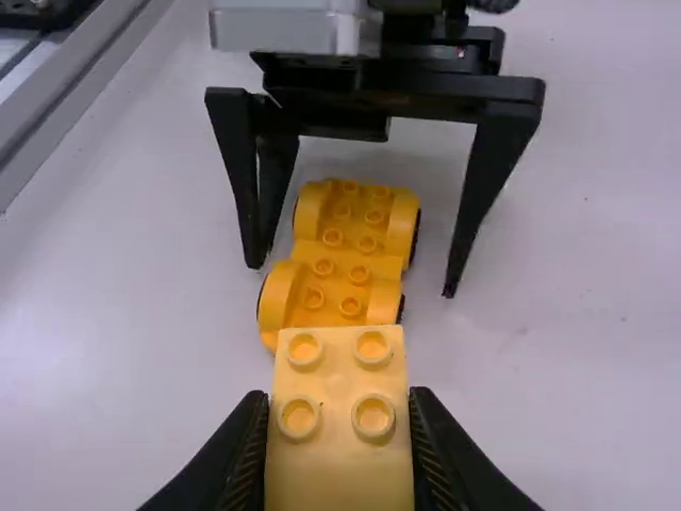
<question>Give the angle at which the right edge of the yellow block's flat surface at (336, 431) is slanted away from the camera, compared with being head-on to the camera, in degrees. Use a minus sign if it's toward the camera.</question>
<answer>-4</answer>
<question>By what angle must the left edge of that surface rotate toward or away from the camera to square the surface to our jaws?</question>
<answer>turn it toward the camera by 3 deg</answer>
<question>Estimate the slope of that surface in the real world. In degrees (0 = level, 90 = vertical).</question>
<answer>2 deg</answer>
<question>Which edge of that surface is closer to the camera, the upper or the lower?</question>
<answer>lower</answer>
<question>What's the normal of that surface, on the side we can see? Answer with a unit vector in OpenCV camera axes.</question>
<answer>[-0.06, -0.58, -0.81]</answer>
